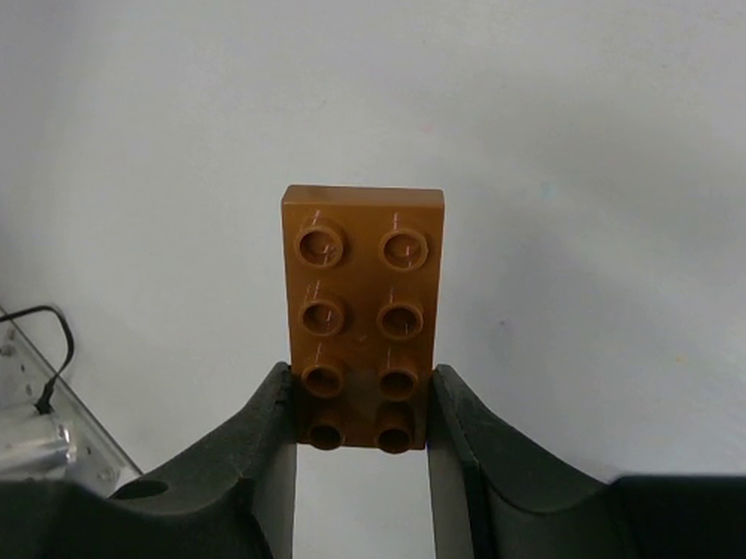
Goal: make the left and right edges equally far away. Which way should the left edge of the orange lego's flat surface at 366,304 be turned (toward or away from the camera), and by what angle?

Turn it 3 deg toward the camera

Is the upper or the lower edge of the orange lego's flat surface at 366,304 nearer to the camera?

The upper edge

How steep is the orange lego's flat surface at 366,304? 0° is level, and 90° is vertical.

39 deg

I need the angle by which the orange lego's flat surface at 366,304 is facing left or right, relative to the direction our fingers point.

3 deg left

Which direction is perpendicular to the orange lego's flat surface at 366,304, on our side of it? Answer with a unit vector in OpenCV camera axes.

[-0.03, 0.46, -0.89]

